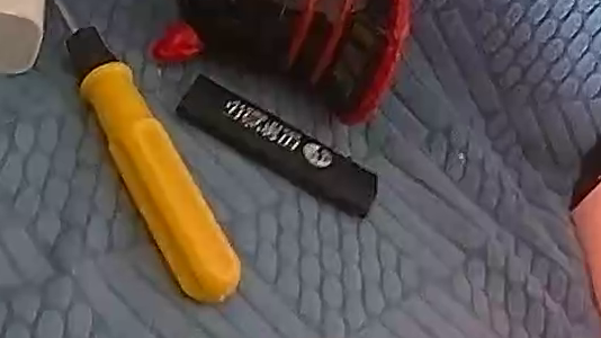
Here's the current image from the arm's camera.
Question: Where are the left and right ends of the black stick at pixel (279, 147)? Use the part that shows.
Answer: (184, 91) and (374, 204)

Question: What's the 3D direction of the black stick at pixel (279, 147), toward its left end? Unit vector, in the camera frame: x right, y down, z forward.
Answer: (-0.85, -0.51, -0.09)

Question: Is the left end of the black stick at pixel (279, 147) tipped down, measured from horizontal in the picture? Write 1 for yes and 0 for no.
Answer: 0

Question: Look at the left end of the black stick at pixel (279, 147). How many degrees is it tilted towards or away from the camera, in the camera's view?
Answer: 3° towards the camera

